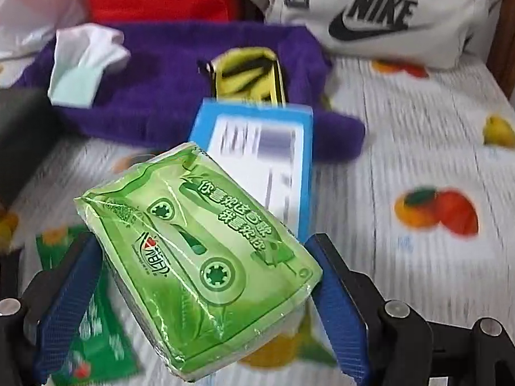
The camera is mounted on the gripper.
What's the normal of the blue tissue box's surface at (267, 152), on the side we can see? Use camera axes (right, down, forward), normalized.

x=0.04, y=-0.61, z=-0.79

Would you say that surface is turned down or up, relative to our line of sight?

up

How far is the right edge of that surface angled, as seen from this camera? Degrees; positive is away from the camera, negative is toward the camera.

4

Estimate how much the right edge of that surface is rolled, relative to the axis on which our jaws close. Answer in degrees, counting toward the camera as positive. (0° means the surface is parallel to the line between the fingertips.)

5

